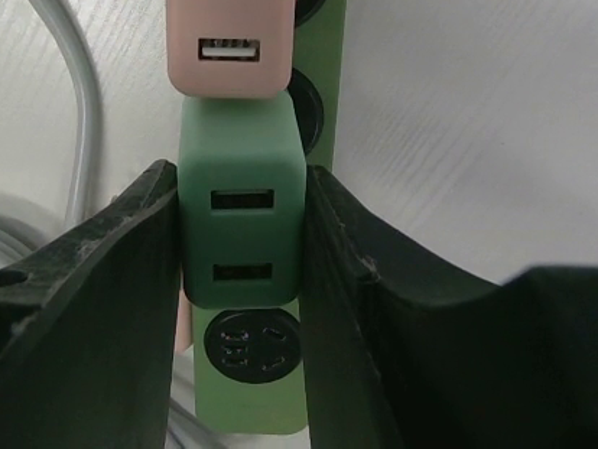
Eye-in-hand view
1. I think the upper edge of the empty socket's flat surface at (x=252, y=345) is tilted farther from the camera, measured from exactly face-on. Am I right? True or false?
False.
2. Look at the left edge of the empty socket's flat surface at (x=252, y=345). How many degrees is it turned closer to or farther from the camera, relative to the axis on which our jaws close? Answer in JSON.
{"direction": "farther", "degrees": 1}
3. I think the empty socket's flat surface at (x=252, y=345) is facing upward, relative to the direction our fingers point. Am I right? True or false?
True.
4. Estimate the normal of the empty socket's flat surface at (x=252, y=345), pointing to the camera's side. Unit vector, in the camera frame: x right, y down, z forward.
(0.06, 0.55, -0.83)
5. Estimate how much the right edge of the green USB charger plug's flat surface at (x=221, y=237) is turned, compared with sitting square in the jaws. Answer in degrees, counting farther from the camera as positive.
3
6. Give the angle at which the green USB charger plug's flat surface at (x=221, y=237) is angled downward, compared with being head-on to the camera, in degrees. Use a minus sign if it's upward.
35
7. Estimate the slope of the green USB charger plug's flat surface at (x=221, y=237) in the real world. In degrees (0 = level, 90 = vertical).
4 degrees.
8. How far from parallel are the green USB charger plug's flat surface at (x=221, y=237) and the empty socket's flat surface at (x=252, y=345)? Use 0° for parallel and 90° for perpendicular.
3 degrees.
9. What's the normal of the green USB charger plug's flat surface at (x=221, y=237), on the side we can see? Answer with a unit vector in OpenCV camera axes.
(0.12, 0.55, -0.83)
